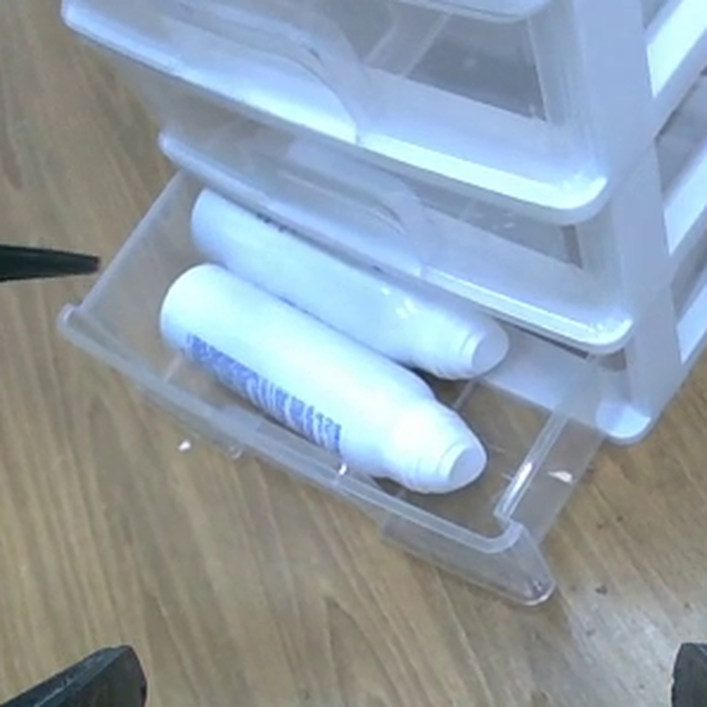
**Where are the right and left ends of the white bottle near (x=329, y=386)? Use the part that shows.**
(x=477, y=479) and (x=171, y=288)

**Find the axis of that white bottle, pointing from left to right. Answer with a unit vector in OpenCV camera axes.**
x=0.72, y=0.42, z=-0.56

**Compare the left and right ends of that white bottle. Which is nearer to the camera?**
the right end

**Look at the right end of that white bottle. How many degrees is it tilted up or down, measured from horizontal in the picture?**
down by 32 degrees

